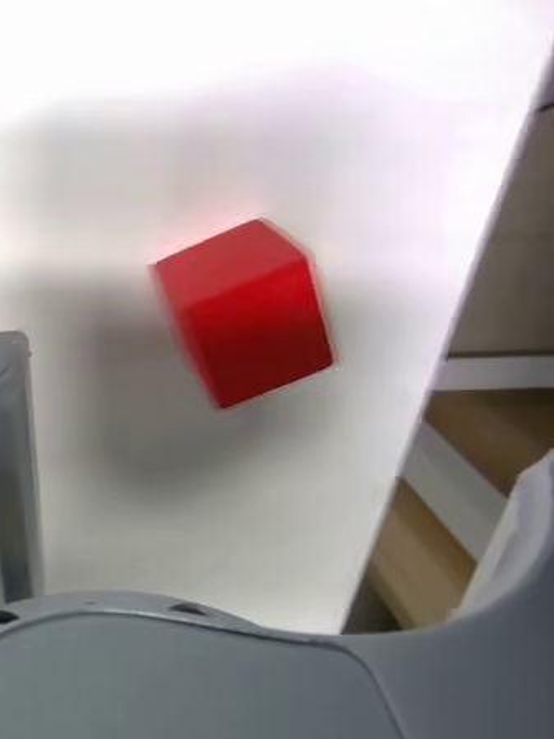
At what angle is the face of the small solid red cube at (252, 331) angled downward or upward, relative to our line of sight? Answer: 25° down
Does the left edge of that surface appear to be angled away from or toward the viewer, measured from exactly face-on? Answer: toward
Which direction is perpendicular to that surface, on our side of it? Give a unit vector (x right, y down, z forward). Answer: [0.37, 0.45, -0.81]
